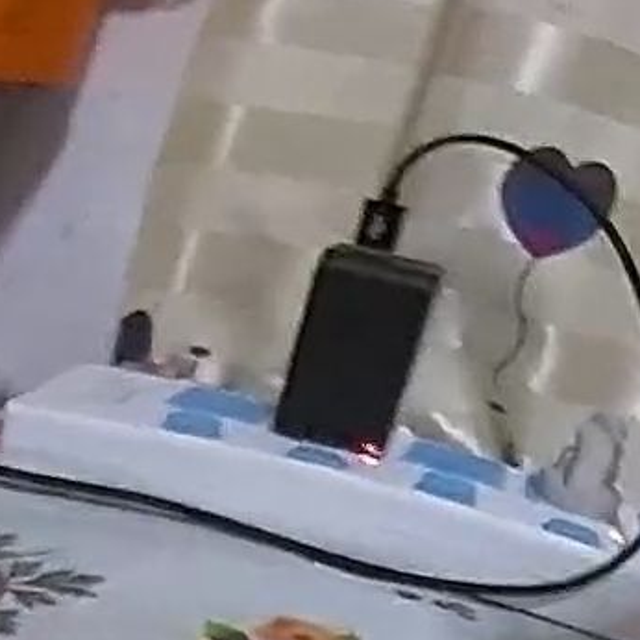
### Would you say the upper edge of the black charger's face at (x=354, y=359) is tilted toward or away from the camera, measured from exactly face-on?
Toward the camera.

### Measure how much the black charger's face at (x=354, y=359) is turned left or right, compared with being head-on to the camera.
4° left.

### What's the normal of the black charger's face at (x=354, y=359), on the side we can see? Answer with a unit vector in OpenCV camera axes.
x=-0.09, y=0.17, z=-0.98

